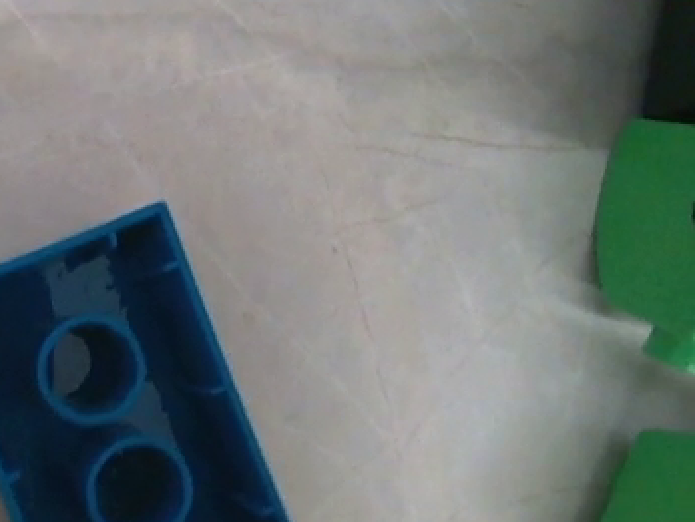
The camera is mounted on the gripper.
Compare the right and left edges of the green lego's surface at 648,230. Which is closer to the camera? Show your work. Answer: Normal (right, down, forward): [-0.87, -0.27, -0.41]
Result: right
